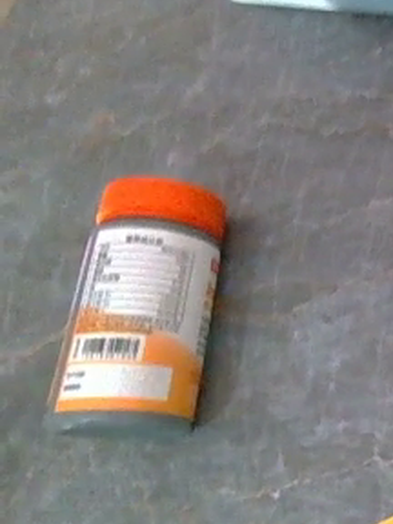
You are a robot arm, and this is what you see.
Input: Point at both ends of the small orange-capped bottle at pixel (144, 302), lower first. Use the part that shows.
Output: (116, 434) and (171, 179)
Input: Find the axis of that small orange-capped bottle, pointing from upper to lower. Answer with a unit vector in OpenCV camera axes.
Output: x=-0.14, y=0.93, z=-0.34
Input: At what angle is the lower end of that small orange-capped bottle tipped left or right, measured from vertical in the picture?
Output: Left by 12 degrees.
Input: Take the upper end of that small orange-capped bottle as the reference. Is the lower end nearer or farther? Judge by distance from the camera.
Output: Nearer.
